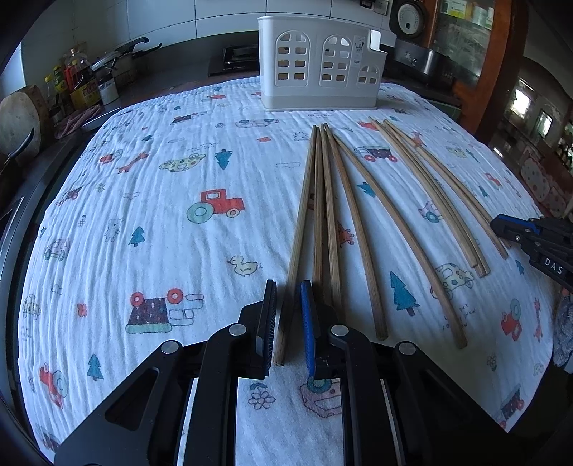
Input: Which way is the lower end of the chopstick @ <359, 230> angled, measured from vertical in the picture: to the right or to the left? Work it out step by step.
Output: Ends: lower <382, 339>; upper <324, 123>
Result: right
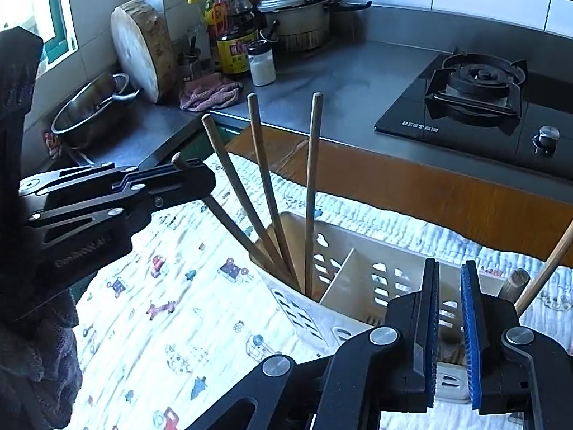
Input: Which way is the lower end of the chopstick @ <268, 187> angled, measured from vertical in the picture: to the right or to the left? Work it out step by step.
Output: Ends: lower <293, 280>; upper <251, 93>
Result: right
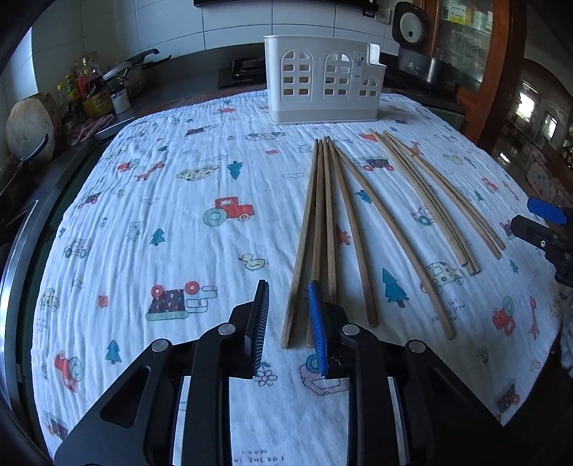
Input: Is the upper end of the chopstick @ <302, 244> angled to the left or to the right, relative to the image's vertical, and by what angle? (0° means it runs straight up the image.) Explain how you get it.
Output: Ends: upper <317, 139>; lower <284, 348>
Result: 9 degrees right
